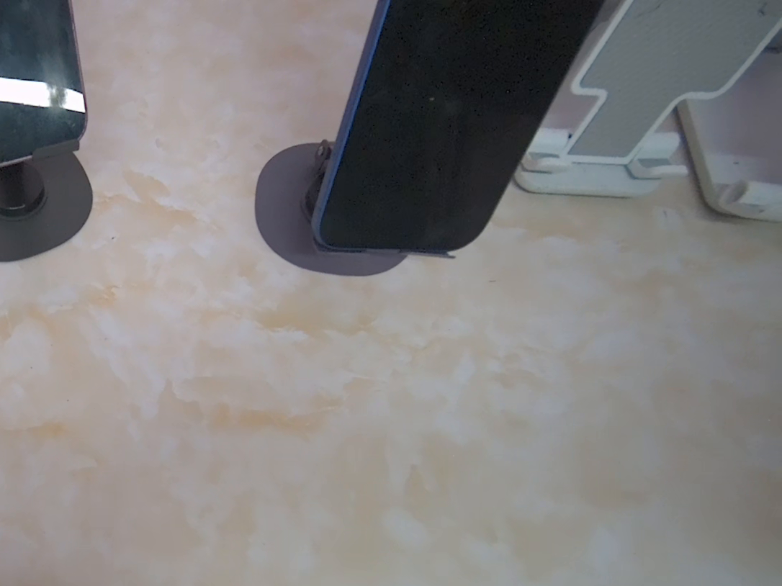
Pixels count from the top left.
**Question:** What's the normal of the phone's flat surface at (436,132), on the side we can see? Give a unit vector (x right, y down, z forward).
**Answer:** x=0.40, y=0.47, z=-0.79

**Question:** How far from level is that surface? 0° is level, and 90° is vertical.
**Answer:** 62°

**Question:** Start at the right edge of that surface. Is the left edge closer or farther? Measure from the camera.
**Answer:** Closer

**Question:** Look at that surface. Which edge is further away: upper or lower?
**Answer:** Lower

